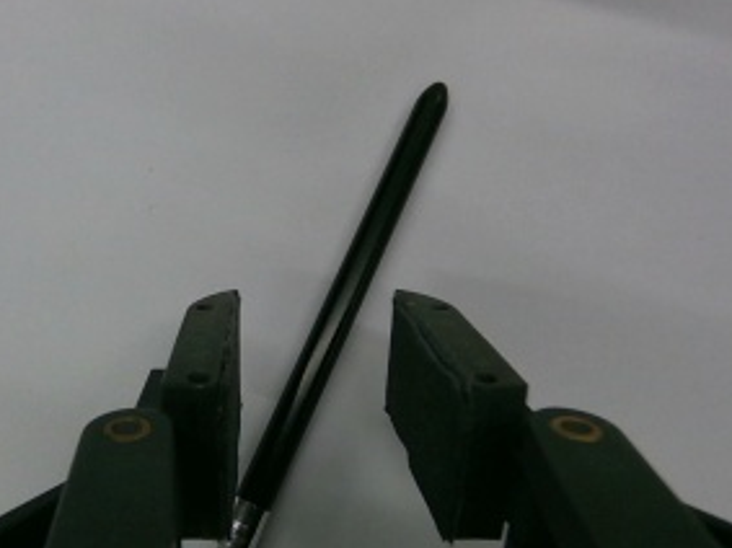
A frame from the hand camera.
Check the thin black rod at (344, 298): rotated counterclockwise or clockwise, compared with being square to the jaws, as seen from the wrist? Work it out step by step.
Ends: upper (440, 83); lower (252, 503)
Axis, lower to upper (right, down, forward): (0.38, -0.87, 0.32)
Fingers: (-0.17, -0.26, 0.95)
Result: CW
